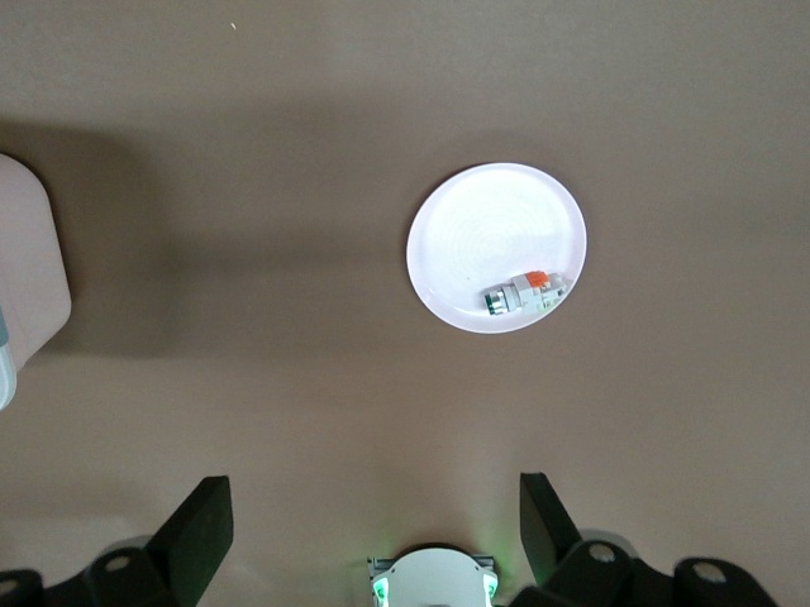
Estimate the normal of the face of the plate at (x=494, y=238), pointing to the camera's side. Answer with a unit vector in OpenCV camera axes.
[0.02, 0.43, -0.90]
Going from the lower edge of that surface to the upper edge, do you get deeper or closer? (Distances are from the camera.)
Closer.
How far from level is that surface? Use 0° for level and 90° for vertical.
1 degree.
